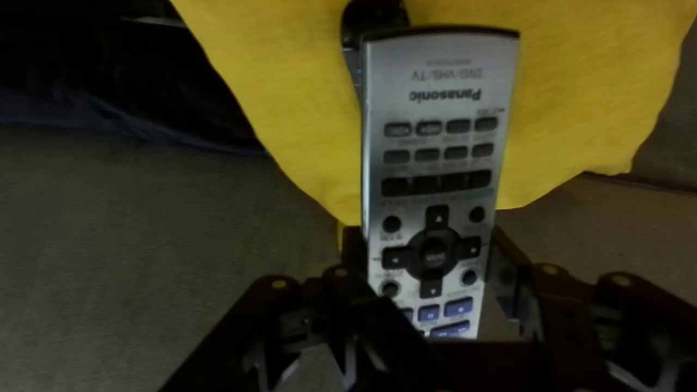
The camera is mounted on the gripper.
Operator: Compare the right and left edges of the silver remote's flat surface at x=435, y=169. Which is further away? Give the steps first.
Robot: Normal (right, down, forward): x=0.16, y=0.37, z=-0.92
Result: right
